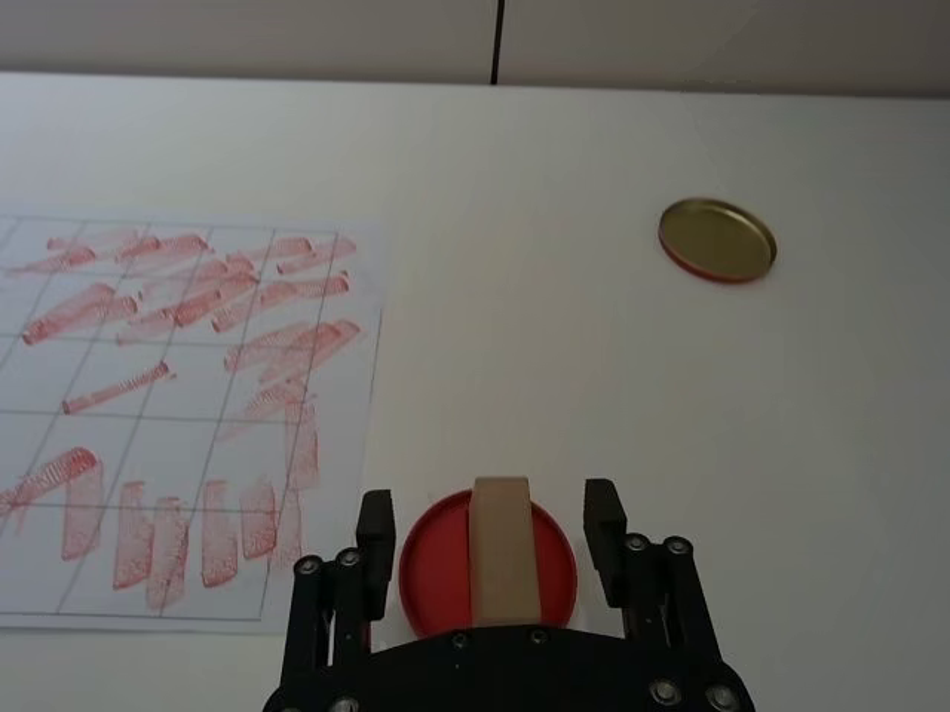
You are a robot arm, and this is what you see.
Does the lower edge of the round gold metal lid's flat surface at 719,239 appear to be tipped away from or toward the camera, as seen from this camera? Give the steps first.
Normal (right, down, forward): (0.05, -0.54, -0.84)
Result: Toward the camera
